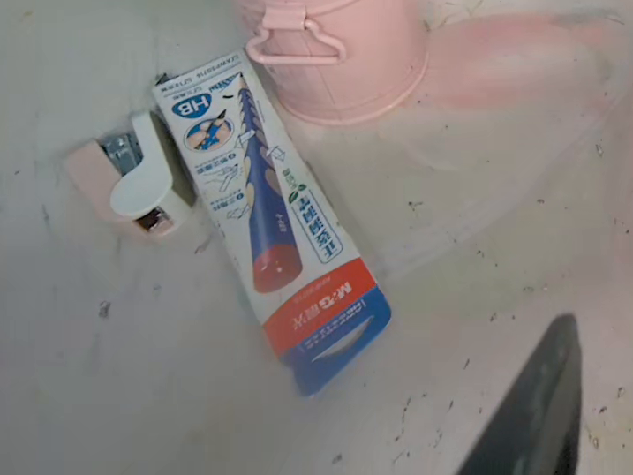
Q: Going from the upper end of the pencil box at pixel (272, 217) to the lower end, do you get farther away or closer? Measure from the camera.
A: closer
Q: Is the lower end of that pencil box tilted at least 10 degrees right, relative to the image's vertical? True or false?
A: true
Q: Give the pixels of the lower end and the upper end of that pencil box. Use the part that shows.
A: (350, 364) and (193, 67)
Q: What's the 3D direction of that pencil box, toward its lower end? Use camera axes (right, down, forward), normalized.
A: x=0.44, y=0.74, z=-0.51
